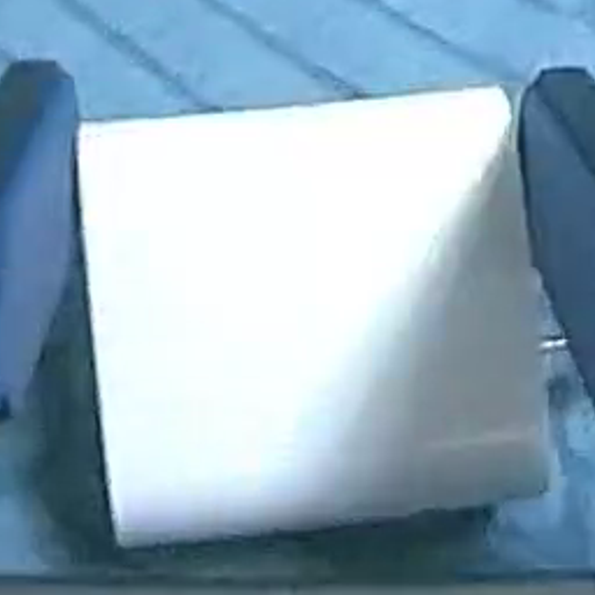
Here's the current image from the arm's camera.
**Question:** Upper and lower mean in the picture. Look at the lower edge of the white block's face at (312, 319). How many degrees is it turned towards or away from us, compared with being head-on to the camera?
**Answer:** Away by 4°

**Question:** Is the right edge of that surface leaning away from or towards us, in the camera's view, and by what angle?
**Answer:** Away by 2°

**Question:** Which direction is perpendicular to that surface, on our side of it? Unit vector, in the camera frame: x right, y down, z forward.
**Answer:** x=0.03, y=0.05, z=-1.00

